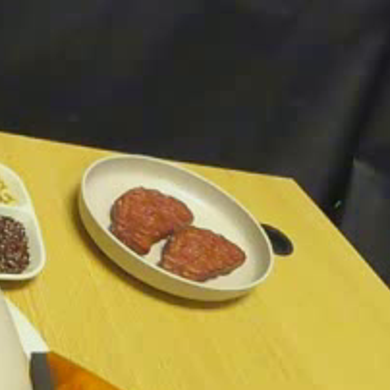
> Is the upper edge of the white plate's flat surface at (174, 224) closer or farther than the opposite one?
Farther
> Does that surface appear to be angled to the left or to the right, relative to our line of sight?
Right
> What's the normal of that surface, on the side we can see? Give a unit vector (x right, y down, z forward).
(0.46, -0.74, -0.49)
